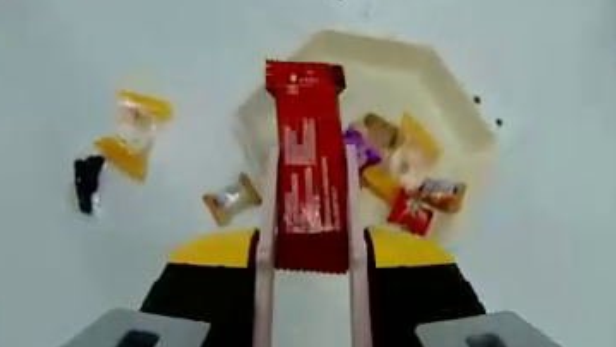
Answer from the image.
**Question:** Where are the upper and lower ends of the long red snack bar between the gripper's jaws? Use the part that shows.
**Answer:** (312, 59) and (308, 274)

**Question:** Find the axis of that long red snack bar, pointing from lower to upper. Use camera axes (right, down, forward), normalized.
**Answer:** x=0.02, y=-0.94, z=0.34

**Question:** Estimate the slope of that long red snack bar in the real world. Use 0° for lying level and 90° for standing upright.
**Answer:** 0°

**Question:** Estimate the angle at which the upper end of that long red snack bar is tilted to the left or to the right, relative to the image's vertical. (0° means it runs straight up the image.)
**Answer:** 1° to the right

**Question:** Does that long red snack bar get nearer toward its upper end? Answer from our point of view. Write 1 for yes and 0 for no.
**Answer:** 0

